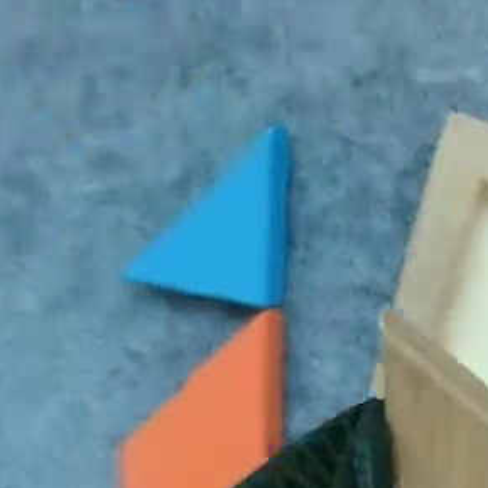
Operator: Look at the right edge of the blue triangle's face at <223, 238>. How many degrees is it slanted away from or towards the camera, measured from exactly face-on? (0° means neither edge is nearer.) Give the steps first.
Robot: Normal (right, down, forward): x=-0.52, y=0.08, z=-0.85
Result: 33 degrees towards.
